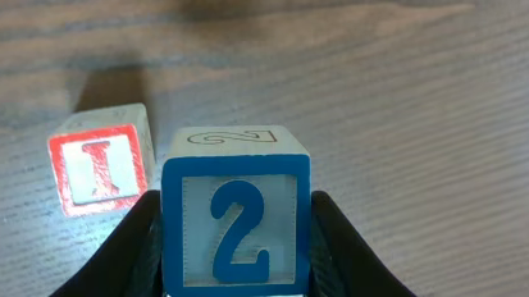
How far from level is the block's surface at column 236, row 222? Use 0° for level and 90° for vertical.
6°
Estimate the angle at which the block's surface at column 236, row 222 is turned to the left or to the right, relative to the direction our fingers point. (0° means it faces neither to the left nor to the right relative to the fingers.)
5° right
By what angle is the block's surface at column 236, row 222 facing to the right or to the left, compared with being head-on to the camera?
5° right
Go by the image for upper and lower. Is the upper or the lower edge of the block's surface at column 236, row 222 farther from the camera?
lower
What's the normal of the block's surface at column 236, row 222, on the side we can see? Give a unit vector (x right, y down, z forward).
(0.15, 0.24, -0.96)
